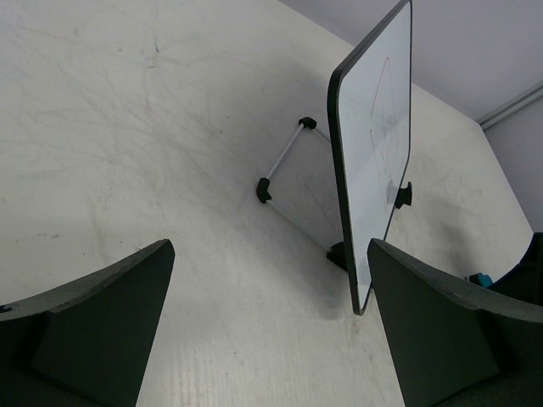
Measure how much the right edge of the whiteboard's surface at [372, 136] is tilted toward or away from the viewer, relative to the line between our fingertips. 62 deg away
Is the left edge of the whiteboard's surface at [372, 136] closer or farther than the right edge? Closer
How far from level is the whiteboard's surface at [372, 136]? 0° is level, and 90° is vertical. 40 deg
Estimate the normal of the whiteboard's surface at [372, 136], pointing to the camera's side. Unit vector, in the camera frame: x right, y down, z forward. [0.88, 0.10, -0.47]
